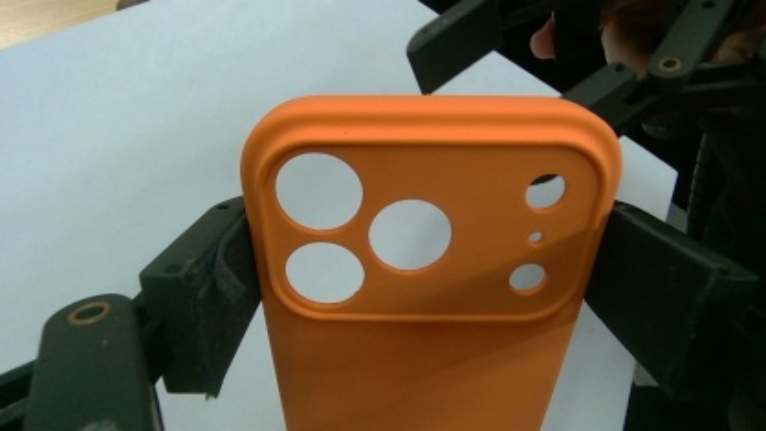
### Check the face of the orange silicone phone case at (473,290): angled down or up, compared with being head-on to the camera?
down

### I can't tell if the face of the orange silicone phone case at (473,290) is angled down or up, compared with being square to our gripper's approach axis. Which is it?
down

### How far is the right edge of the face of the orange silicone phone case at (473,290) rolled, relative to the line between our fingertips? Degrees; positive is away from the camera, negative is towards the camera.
-2

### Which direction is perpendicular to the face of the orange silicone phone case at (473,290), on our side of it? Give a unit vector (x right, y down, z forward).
[-0.02, 0.44, -0.90]

